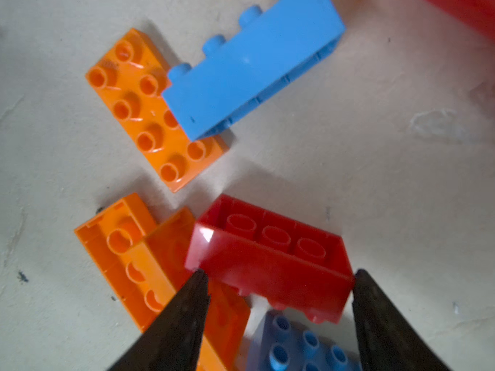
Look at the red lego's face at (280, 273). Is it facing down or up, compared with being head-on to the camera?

Down.

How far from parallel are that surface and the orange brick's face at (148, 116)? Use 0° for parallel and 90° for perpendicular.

2°.

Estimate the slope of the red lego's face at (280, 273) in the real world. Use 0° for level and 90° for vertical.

2°.

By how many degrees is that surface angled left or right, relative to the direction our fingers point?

Left by 6°.

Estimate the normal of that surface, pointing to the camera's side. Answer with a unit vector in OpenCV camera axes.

[-0.21, 0.25, -0.94]

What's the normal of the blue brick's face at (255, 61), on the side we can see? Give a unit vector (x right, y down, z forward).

[-0.20, 0.27, -0.94]

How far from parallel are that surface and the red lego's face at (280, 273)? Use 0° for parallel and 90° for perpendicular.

1°.

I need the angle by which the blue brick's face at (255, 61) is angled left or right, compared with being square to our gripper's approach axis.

Left by 5°.

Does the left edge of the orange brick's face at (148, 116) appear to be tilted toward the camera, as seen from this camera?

No.

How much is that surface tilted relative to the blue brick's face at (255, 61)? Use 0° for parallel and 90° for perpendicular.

0°.

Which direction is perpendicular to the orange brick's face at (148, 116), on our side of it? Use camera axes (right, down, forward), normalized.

[-0.19, 0.27, -0.94]

